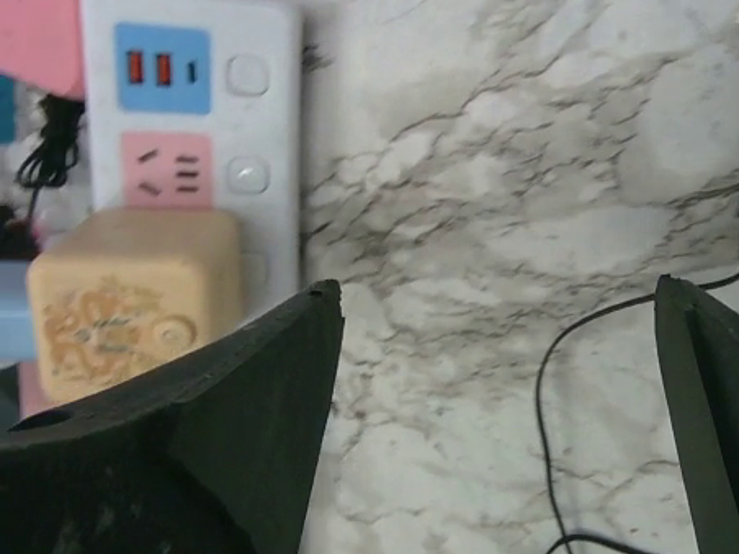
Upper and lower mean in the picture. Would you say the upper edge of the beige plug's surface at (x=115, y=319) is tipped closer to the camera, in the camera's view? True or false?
true

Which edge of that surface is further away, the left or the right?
the left edge

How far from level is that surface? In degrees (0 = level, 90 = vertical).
33°

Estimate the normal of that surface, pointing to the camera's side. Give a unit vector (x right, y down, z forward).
(-0.07, 0.28, -0.96)

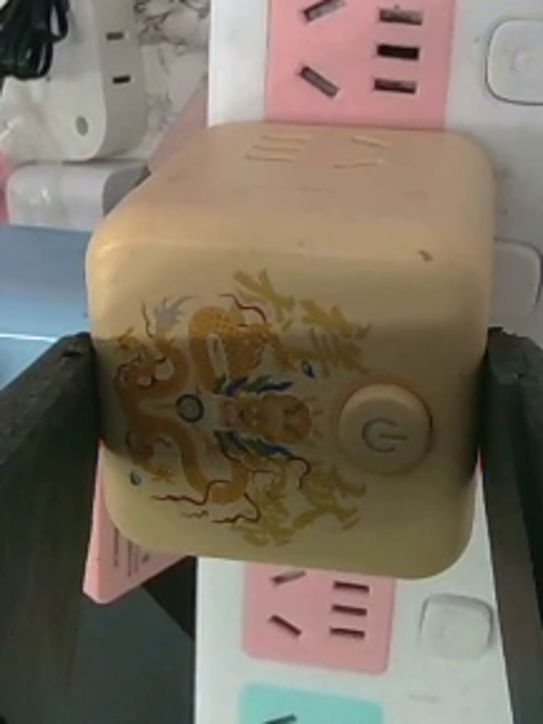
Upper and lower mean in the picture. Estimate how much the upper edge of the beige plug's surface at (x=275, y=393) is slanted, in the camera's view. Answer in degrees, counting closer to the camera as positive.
26

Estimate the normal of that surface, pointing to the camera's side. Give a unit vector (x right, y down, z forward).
(-0.23, 0.40, -0.89)

